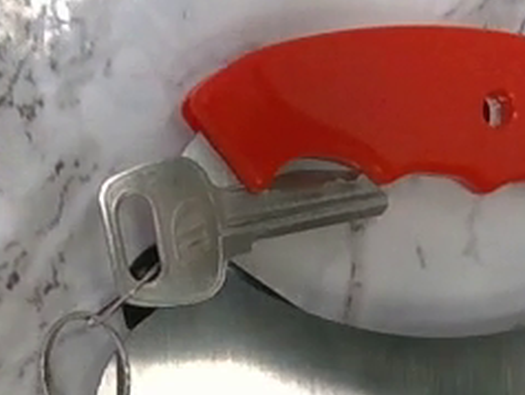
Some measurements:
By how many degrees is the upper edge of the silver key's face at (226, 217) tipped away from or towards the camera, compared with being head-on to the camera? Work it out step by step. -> Normal (right, down, forward): (0.32, -0.11, -0.94)
Result: 6° away
